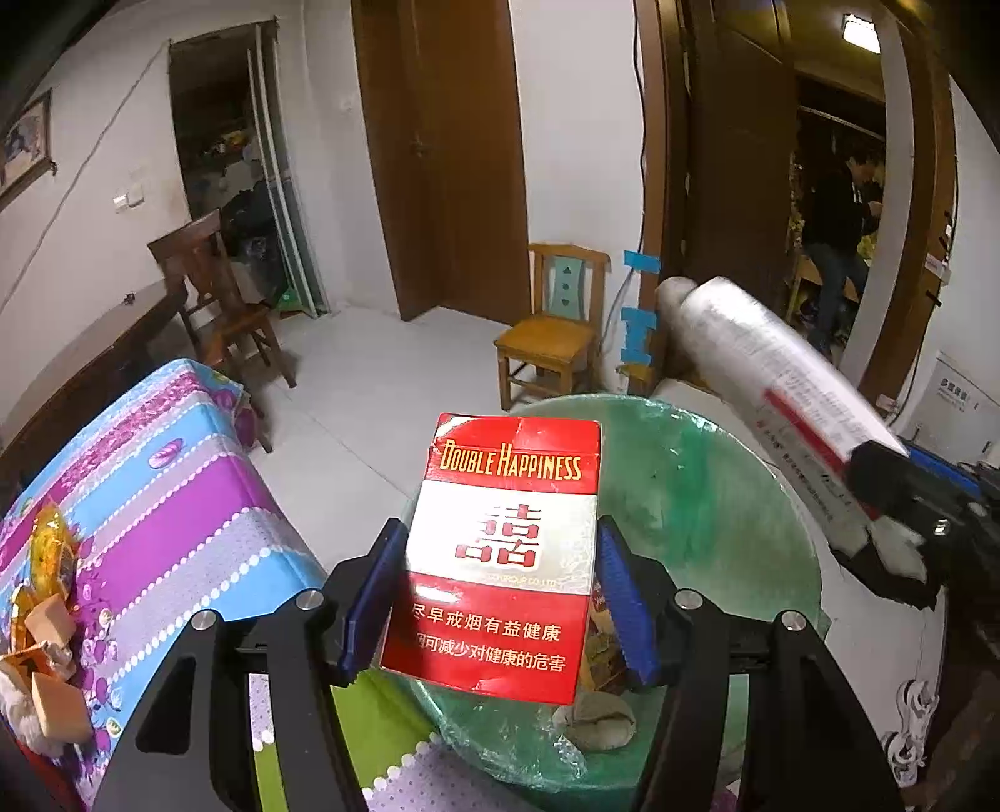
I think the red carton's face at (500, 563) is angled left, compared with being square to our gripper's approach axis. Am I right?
Yes.
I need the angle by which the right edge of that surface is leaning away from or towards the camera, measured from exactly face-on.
Towards the camera by 7°.
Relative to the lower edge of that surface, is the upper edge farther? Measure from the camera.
Yes.
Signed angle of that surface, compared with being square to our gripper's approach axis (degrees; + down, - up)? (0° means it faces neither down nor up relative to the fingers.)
-45
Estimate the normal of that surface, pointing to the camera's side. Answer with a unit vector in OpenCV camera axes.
(-0.12, -0.53, -0.84)
